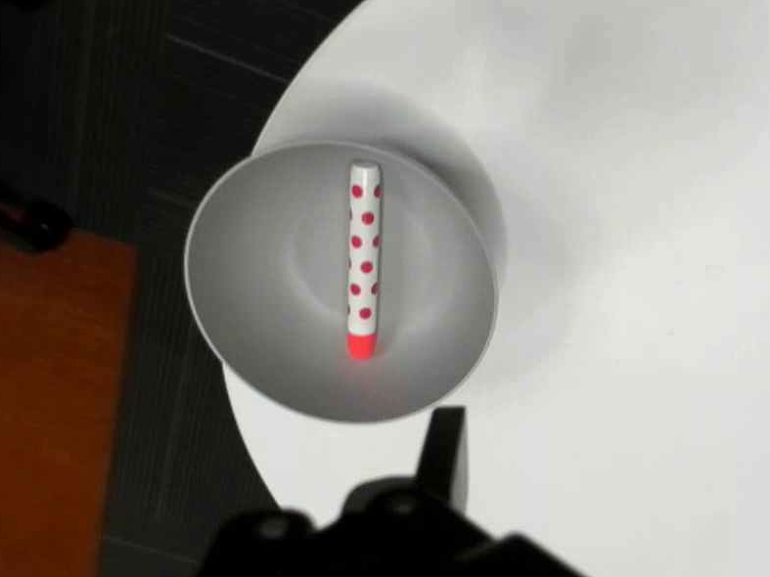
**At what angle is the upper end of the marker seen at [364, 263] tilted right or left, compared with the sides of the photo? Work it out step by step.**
Ends: upper [367, 162]; lower [361, 360]
Result: right by 2°

